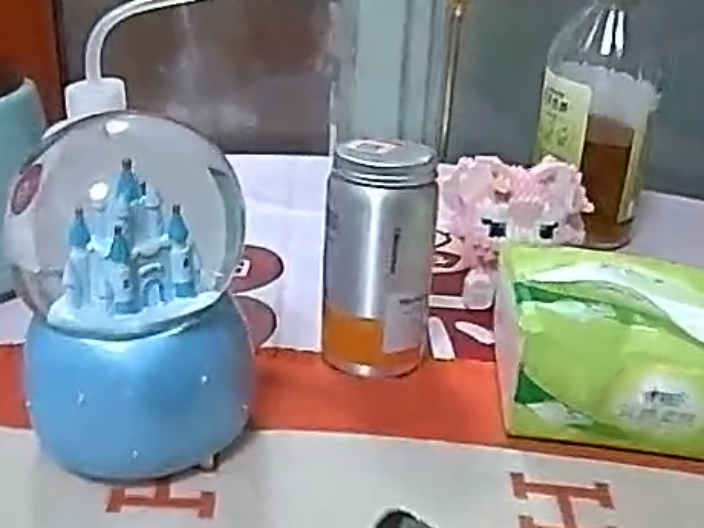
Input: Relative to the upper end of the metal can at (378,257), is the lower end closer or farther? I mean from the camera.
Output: farther
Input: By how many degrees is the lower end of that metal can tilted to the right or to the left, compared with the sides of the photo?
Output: 5 deg to the left
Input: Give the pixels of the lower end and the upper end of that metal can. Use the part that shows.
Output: (368,375) and (388,139)
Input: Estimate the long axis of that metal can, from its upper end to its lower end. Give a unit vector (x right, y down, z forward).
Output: x=-0.07, y=0.95, z=0.30
